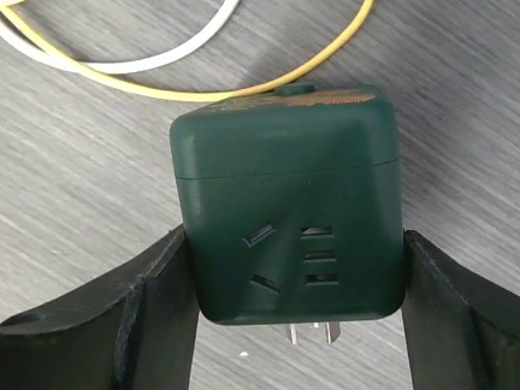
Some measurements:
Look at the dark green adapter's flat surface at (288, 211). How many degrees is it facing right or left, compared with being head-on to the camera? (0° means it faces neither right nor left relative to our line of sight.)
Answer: left by 6°
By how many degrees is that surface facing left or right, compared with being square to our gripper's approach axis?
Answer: left by 4°
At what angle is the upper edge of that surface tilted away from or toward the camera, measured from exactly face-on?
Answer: toward by 17°
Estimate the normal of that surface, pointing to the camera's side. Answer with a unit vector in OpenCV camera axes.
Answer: (-0.16, 0.25, -0.95)
